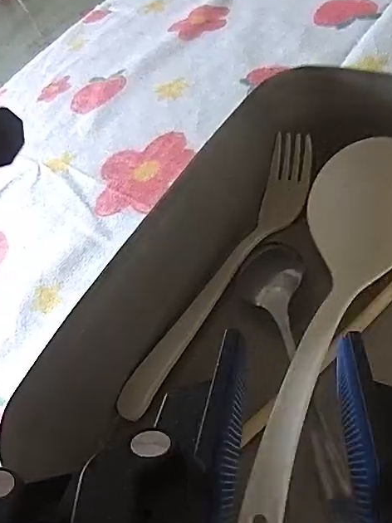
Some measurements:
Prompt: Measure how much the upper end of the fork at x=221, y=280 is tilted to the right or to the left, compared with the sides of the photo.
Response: 37° to the right

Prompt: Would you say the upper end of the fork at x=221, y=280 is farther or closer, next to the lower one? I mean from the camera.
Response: farther

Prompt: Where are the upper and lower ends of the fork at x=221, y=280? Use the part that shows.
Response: x=324, y=146 and x=119, y=415

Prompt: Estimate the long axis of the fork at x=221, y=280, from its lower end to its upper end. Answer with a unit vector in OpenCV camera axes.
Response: x=0.60, y=-0.74, z=0.30

